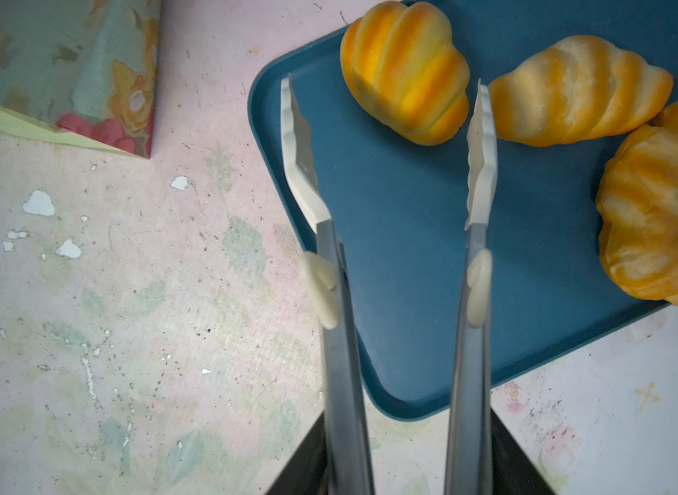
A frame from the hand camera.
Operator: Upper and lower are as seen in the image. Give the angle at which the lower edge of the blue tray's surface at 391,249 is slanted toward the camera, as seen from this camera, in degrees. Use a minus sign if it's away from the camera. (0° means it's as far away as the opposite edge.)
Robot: -5
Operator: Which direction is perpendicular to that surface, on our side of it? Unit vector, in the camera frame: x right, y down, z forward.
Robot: (-0.18, 0.08, -0.98)
